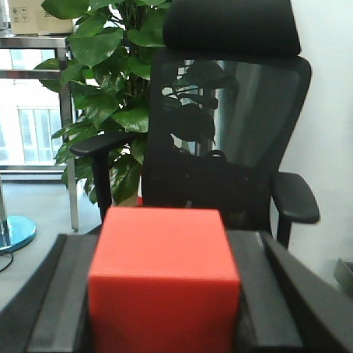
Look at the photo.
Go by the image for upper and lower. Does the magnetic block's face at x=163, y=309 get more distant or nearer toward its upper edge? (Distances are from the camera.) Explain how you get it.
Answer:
Normal (right, down, forward): x=0.04, y=0.42, z=-0.91
Result: Nearer
